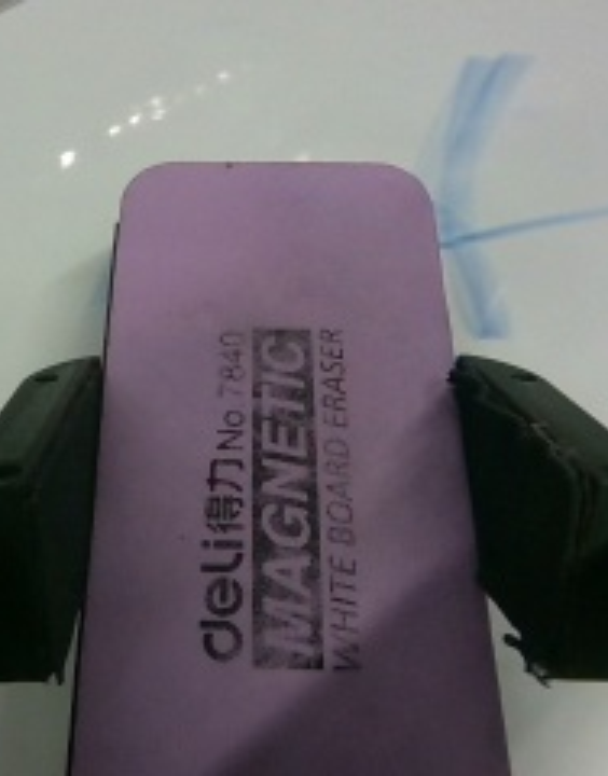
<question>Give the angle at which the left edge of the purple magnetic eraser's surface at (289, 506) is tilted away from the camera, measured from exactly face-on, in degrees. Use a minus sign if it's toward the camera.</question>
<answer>-6</answer>
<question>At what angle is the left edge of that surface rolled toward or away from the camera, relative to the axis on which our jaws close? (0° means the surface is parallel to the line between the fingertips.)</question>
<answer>1° away.</answer>
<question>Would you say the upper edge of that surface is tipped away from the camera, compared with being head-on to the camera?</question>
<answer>Yes.</answer>
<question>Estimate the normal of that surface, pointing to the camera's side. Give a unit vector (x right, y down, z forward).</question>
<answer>(0.11, -0.40, -0.91)</answer>
